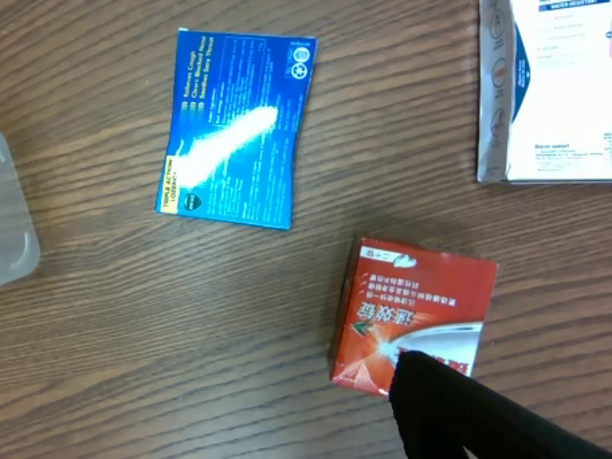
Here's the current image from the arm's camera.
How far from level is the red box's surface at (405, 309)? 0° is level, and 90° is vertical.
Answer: 0°.
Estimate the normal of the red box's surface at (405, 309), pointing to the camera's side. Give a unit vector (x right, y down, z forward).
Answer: x=0.06, y=0.06, z=-1.00
